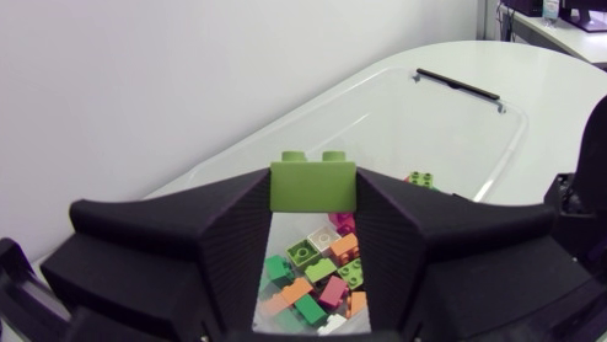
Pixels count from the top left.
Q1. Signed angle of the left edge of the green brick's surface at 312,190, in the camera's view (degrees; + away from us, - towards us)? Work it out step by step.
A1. Normal (right, down, forward): (-0.06, 0.10, -0.99)
Result: 1

